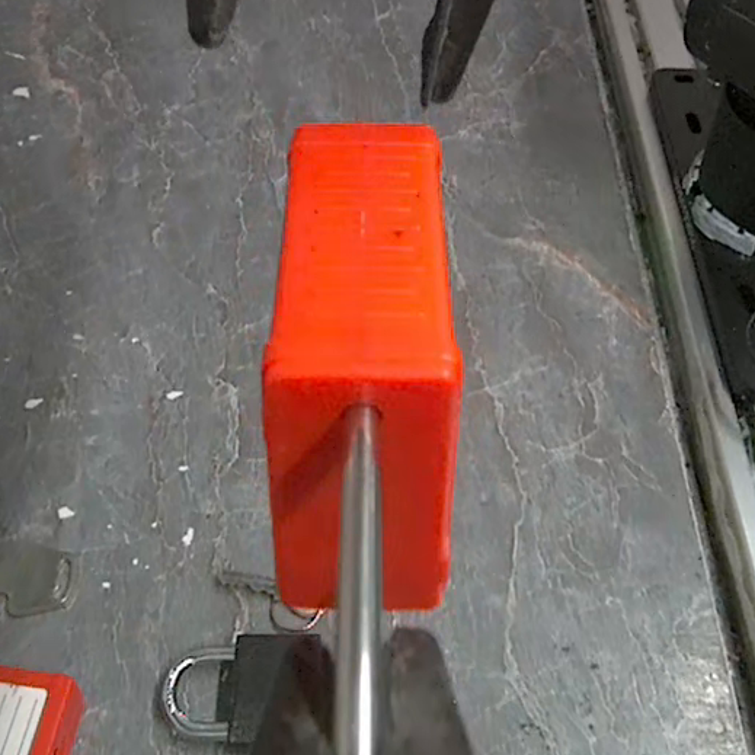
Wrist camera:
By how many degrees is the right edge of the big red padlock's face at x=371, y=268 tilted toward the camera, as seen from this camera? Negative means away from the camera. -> 2
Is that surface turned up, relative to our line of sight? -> Yes
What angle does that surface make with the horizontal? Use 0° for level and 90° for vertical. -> 8°
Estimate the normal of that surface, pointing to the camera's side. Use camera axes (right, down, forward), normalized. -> [-0.02, -0.70, -0.72]
